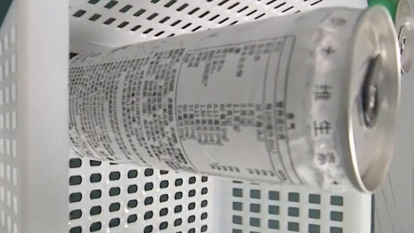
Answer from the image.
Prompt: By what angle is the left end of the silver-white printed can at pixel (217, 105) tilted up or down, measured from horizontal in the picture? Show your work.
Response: Ends: left (69, 108); right (399, 101)
Result: down by 1°

